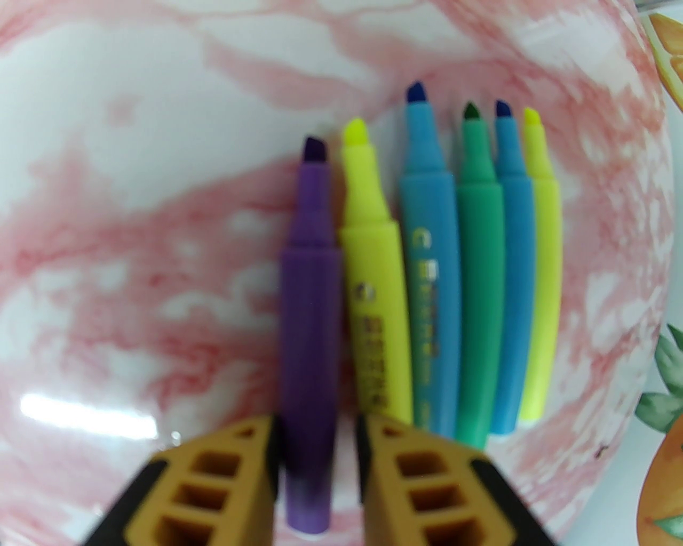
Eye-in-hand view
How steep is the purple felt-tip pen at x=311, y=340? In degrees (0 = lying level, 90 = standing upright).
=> 4°
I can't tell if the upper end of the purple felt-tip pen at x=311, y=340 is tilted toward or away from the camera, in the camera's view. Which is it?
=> toward the camera
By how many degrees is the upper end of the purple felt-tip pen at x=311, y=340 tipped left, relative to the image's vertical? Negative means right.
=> -1
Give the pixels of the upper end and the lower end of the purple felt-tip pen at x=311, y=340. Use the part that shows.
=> x=317, y=137 and x=307, y=533
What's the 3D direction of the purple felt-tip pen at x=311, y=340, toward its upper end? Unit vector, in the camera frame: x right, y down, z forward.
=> [0.03, -1.00, -0.09]
